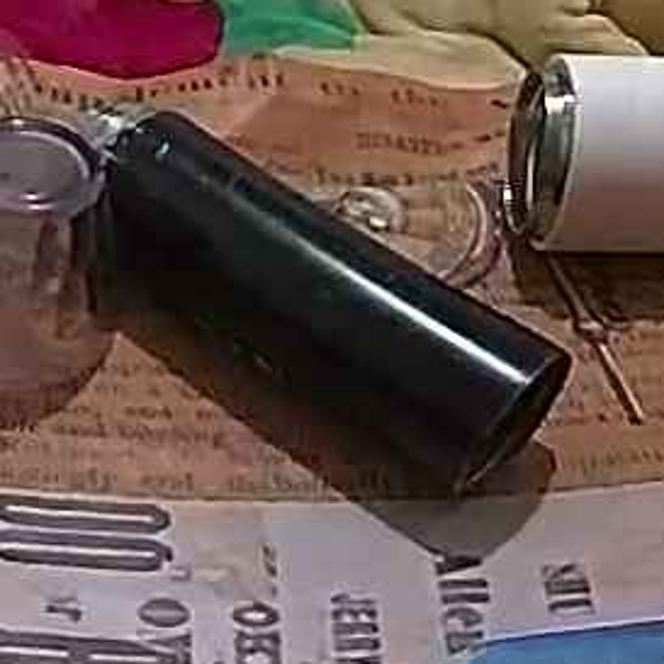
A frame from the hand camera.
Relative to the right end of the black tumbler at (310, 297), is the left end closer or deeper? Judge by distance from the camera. deeper
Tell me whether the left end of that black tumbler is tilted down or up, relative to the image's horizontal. up
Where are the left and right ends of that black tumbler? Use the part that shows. (100, 141) and (525, 442)
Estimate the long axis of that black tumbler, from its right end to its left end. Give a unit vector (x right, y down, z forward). [-0.75, -0.57, 0.34]
